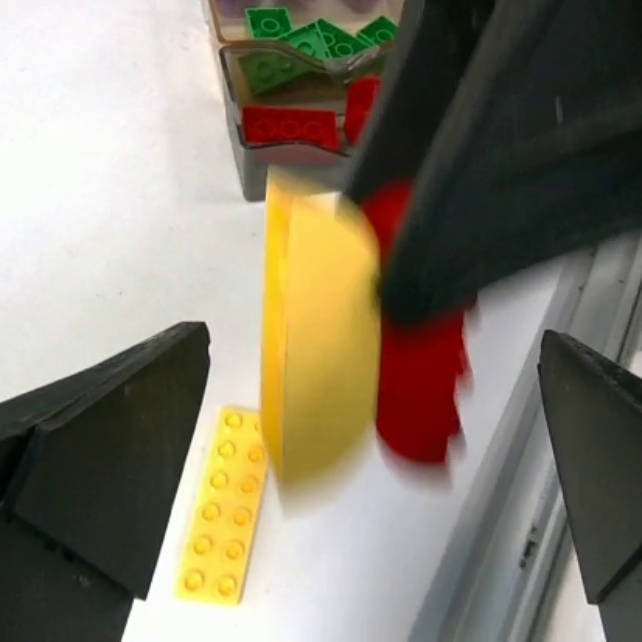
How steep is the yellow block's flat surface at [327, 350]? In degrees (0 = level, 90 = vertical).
36°

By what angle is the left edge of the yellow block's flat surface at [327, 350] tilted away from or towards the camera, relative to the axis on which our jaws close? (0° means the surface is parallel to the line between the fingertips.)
27° towards the camera

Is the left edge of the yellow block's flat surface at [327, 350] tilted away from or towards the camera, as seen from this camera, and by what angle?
21° towards the camera

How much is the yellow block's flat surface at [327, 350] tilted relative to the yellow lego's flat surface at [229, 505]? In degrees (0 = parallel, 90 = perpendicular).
36°

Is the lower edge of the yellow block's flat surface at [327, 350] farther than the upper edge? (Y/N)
Y

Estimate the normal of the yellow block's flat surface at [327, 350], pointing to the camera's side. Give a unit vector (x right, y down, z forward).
[0.33, 0.20, -0.92]

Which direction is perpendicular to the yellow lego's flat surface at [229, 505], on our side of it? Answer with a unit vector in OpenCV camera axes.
[0.11, -0.37, -0.92]

